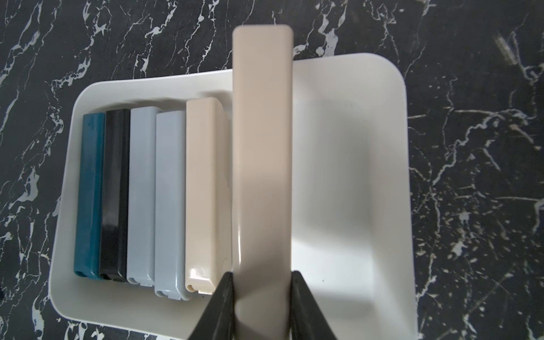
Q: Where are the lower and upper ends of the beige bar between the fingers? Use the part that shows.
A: [262, 339] and [262, 24]
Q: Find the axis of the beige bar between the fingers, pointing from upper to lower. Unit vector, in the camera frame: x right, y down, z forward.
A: x=0.00, y=1.00, z=-0.03
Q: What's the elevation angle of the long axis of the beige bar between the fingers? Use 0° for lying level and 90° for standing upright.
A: 6°
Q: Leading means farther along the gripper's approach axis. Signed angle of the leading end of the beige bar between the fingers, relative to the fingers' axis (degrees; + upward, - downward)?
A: 62
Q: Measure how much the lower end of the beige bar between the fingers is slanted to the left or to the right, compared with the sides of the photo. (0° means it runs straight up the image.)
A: 0°
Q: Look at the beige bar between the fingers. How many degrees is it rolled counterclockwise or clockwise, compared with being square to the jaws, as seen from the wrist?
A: 1° counterclockwise
